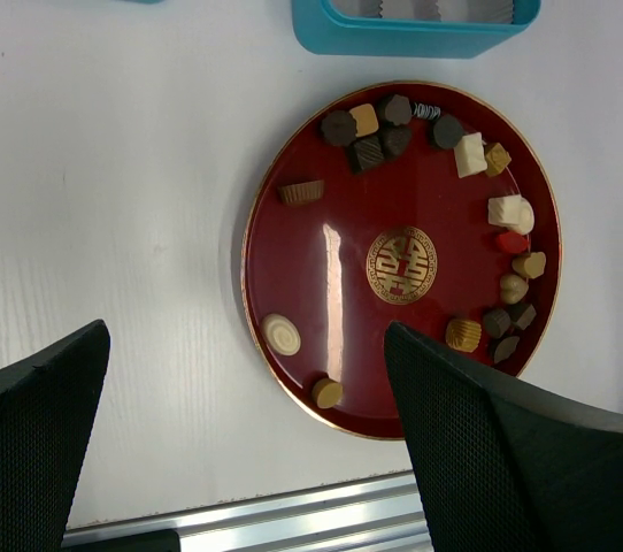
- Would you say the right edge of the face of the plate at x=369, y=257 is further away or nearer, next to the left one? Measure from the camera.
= Further away
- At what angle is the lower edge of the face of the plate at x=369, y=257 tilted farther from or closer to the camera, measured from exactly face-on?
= 4 degrees farther
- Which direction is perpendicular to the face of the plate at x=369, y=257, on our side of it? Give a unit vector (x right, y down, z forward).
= [0.36, 0.10, -0.93]
